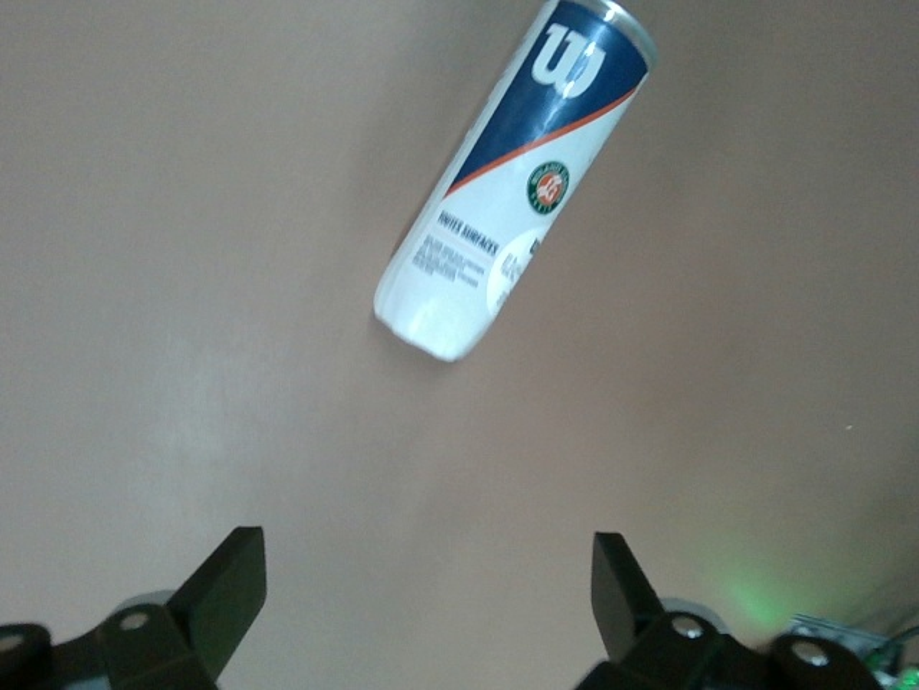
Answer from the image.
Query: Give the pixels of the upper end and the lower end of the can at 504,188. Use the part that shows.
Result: 618,4 and 409,343
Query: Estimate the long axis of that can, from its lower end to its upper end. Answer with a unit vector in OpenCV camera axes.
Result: x=0.53, y=-0.83, z=-0.18
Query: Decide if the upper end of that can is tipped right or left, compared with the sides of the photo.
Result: right
